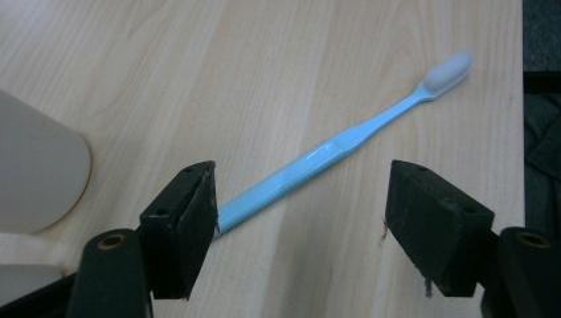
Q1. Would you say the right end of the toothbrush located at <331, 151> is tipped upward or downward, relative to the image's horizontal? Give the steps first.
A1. Ends: right <476, 60>; left <208, 228>
Result: up

